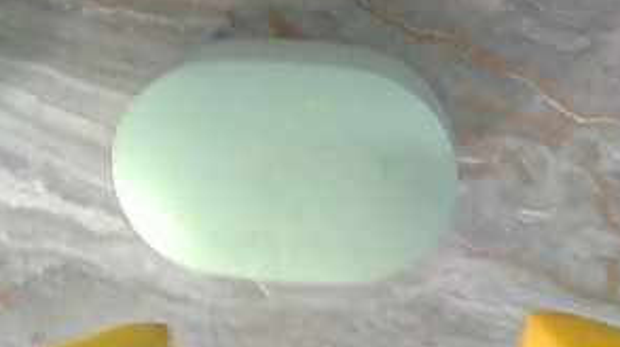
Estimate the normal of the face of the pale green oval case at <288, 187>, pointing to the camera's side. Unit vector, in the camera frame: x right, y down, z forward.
[-0.08, 0.41, -0.91]
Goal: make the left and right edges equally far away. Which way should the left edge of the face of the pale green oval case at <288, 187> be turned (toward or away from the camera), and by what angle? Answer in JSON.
{"turn": "toward", "degrees": 7}
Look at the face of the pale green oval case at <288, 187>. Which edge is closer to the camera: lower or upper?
upper
